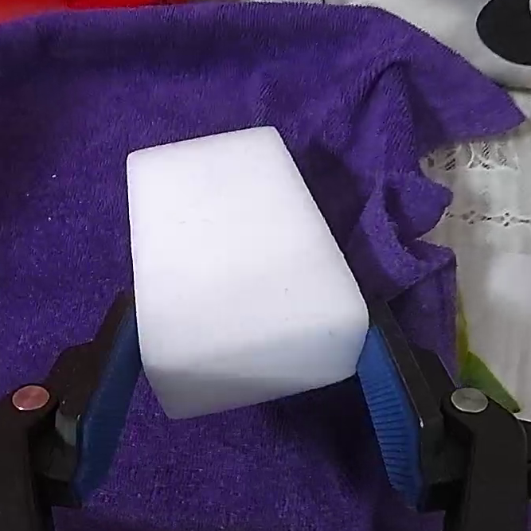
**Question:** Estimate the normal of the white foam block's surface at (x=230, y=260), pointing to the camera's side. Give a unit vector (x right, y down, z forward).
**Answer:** x=-0.11, y=-0.57, z=-0.81

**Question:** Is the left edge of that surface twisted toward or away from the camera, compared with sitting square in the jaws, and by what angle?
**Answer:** 8° away

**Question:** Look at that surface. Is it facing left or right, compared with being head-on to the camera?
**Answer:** Left

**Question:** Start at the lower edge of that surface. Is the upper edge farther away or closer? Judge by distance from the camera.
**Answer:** Farther away

